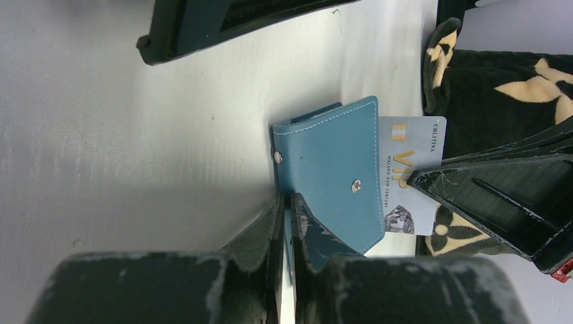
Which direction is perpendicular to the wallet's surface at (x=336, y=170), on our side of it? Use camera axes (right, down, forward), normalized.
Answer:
(0.63, 0.18, -0.76)
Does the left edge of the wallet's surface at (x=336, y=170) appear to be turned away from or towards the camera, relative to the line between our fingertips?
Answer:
Towards.
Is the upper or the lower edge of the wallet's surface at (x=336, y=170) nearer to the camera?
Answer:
The upper edge.
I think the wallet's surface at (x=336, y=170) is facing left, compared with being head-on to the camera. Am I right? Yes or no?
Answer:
No.
